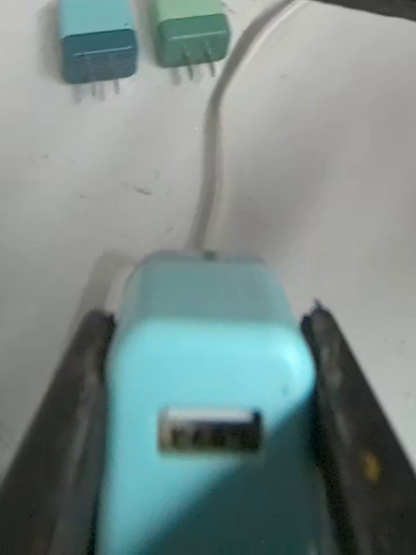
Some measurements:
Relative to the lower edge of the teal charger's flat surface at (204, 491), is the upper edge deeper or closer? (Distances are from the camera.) closer
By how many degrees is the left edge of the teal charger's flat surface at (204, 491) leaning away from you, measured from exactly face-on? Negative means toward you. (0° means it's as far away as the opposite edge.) -4
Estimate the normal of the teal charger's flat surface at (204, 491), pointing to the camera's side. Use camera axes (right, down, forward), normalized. (0.06, 0.31, -0.95)
